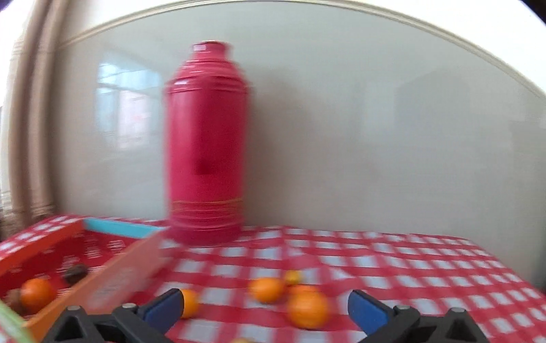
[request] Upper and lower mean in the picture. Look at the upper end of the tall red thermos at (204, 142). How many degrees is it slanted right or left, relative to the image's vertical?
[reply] right by 2°
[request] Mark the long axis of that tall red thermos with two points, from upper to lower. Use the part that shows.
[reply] (211, 40) and (205, 246)
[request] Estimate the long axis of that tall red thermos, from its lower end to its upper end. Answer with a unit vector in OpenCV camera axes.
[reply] [0.06, -0.99, -0.13]
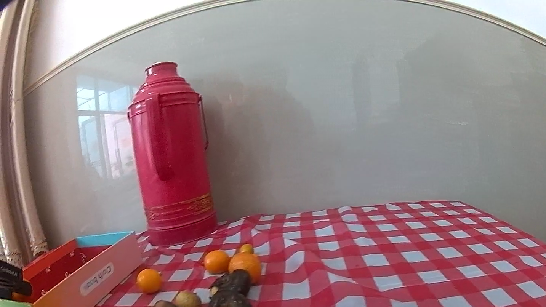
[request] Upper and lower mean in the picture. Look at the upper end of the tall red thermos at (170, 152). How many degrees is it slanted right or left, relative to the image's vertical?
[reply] left by 8°
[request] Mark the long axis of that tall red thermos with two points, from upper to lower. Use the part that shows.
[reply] (162, 62) and (186, 242)
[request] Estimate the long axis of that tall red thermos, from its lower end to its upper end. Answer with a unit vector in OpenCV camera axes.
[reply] [-0.10, -0.99, -0.04]
